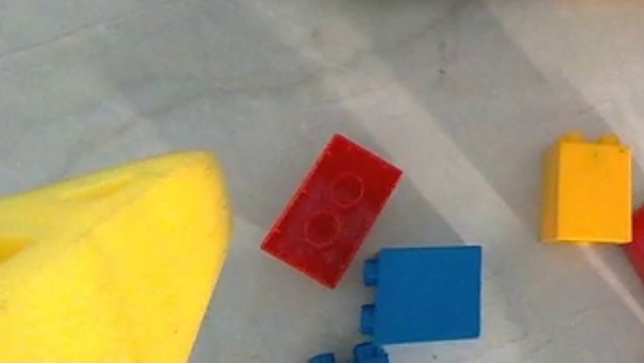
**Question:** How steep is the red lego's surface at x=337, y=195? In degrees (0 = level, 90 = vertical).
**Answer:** 1 degree

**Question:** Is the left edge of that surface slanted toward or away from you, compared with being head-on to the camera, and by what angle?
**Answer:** 2 degrees away

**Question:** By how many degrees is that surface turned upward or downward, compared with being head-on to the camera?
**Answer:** 5 degrees up

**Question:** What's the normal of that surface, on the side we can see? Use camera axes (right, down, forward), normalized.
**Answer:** [-0.05, -0.11, -0.99]

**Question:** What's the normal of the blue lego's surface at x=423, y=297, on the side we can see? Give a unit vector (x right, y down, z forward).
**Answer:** [-0.04, -0.10, -0.99]

